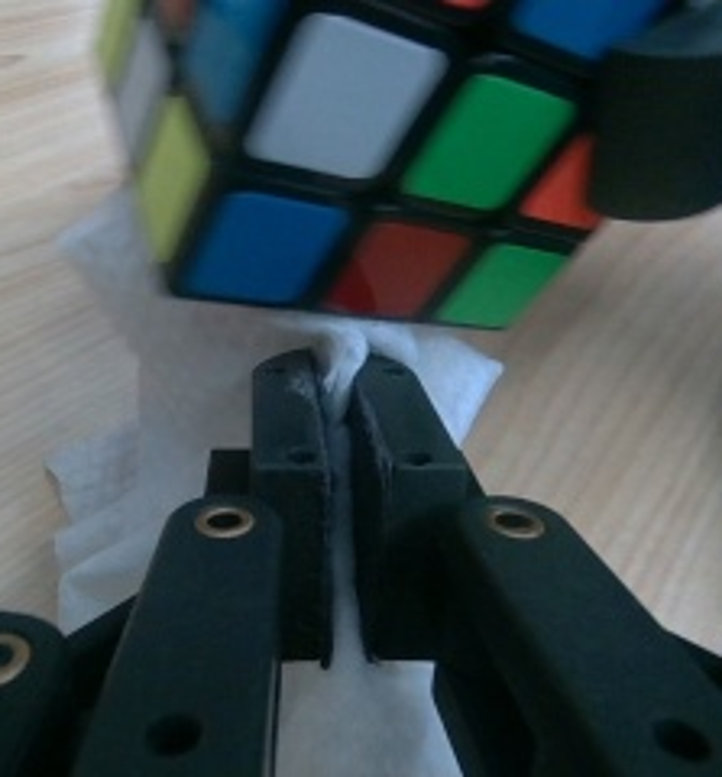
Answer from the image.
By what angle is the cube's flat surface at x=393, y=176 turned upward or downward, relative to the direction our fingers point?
36 degrees down
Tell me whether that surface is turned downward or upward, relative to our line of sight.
Down
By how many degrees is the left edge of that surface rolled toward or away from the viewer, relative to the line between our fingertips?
15 degrees toward
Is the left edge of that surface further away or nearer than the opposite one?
Nearer
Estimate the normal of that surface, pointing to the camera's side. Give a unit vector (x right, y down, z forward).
(0.34, 0.78, -0.53)
